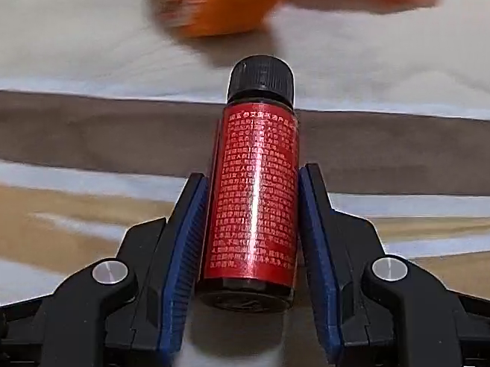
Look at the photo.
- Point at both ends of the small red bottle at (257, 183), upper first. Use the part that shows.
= (266, 55) and (247, 311)
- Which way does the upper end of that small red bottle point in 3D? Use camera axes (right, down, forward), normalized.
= (0.08, -0.87, 0.48)
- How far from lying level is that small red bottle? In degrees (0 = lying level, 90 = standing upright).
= 4 degrees.
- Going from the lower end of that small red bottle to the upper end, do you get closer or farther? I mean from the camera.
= Farther.
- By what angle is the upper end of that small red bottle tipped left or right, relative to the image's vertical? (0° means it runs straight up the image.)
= Right by 4 degrees.
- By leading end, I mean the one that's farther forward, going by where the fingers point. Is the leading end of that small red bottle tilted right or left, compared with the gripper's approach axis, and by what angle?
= Right by 5 degrees.
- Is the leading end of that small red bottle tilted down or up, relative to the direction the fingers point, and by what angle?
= Up by 32 degrees.
